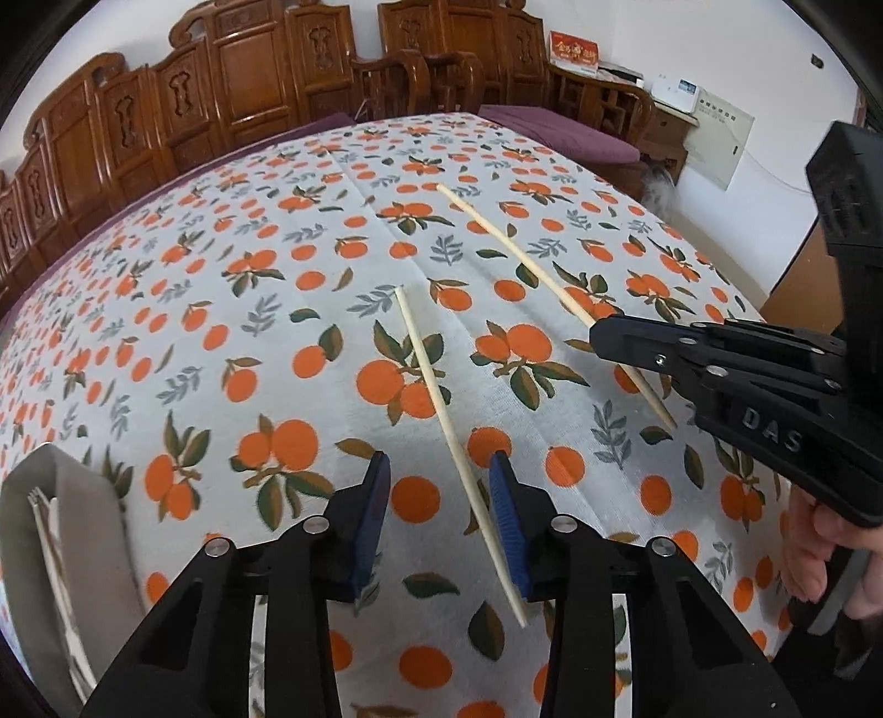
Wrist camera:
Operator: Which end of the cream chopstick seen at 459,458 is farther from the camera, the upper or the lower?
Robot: upper
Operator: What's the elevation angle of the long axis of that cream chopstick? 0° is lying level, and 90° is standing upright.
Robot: 0 degrees
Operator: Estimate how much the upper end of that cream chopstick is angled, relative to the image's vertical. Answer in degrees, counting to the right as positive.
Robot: -21
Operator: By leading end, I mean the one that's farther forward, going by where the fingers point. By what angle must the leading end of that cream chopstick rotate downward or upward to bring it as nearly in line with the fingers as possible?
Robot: turn it down by 42 degrees
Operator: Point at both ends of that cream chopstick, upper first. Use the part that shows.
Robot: 396,287 and 524,626
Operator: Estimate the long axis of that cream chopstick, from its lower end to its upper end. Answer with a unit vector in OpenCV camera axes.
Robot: (-0.32, -0.77, 0.55)
